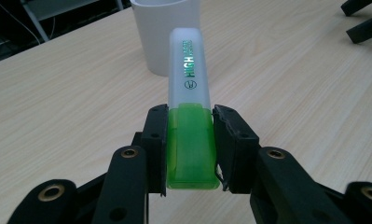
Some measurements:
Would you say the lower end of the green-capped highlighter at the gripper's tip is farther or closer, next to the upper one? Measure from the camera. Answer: Closer.
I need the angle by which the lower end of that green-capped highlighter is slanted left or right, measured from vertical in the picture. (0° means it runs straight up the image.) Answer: 1° right.
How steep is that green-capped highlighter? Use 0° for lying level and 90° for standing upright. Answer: 10°.
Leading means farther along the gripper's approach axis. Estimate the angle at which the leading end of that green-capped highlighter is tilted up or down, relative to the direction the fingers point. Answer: 39° up.
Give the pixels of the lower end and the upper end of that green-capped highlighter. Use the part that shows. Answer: (192,189) and (188,27)
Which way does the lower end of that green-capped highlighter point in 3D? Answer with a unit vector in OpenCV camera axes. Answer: (0.01, 0.83, -0.55)
